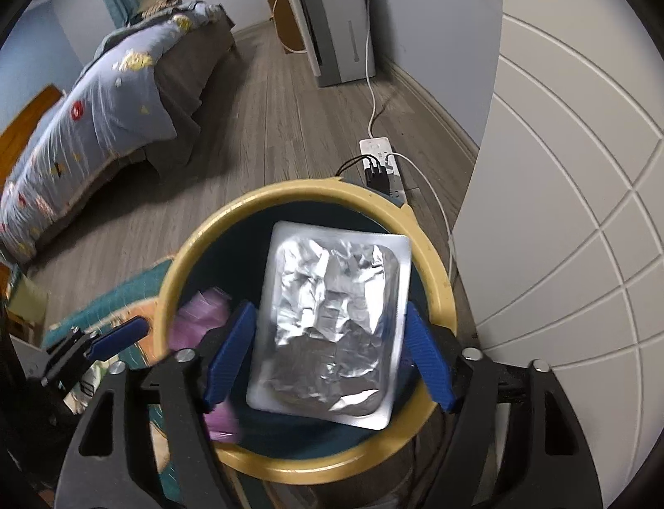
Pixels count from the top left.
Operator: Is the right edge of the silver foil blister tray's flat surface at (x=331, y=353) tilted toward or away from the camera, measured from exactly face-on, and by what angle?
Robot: 0 deg
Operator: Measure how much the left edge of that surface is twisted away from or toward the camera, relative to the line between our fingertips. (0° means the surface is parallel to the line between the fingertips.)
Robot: 0 deg
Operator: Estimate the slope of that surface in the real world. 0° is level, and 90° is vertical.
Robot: 22 deg
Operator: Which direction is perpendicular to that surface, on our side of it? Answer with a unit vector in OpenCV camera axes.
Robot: (0.01, -0.13, -0.99)
